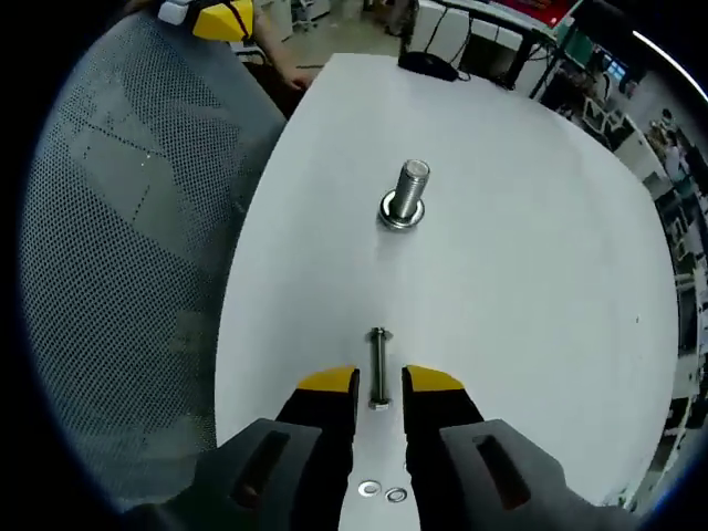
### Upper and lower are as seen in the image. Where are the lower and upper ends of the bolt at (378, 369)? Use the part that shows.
(379, 409) and (377, 327)

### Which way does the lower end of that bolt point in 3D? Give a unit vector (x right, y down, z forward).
[-0.01, 0.93, -0.37]

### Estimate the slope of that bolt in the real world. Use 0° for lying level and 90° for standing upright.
4 degrees

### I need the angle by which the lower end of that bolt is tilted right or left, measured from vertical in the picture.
1 degree right

